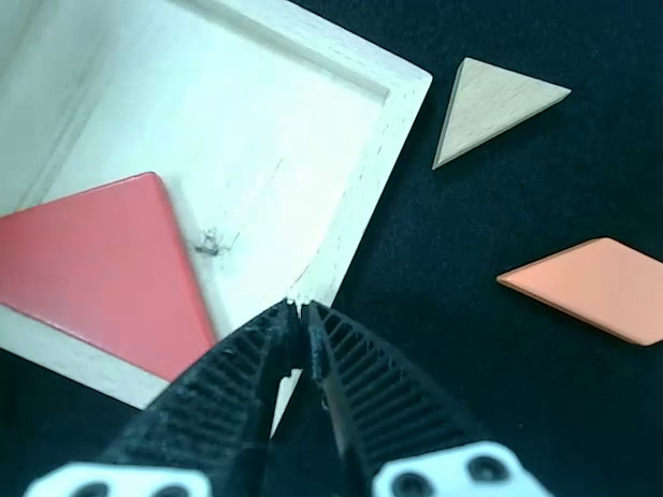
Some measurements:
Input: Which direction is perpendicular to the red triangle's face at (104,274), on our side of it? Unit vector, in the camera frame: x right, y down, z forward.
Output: x=0.07, y=-0.05, z=-1.00
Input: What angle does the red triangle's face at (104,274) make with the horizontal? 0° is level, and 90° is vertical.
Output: 1°.
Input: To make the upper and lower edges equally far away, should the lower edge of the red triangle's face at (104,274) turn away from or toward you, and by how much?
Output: 0°.
